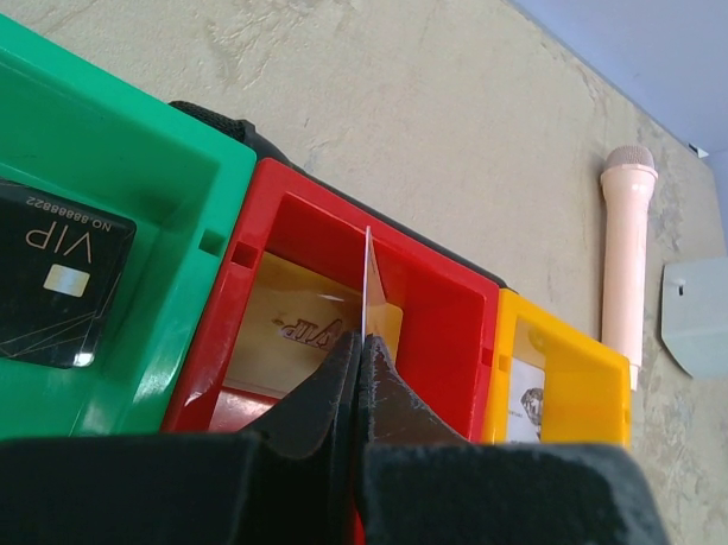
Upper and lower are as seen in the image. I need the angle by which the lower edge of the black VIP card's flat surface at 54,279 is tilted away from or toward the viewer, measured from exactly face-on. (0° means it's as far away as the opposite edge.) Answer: toward the viewer by 9°
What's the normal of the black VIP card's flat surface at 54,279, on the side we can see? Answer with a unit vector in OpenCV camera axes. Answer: x=0.57, y=-0.16, z=-0.81
